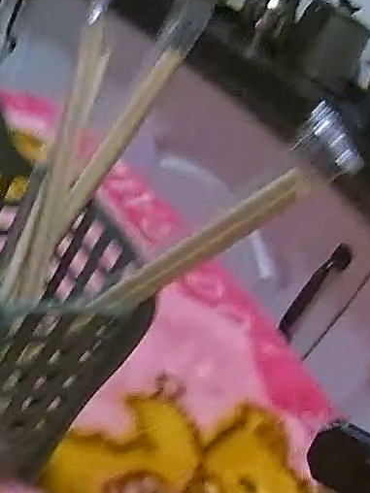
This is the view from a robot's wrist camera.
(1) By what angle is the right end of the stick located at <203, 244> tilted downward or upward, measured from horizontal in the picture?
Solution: Upward by 33°
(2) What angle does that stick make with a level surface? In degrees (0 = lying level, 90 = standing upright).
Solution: 68°
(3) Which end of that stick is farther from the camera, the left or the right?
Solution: The left end
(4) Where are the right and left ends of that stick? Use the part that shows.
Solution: <310, 172> and <93, 314>
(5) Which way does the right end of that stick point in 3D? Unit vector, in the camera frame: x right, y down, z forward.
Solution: [0.76, -0.48, -0.44]
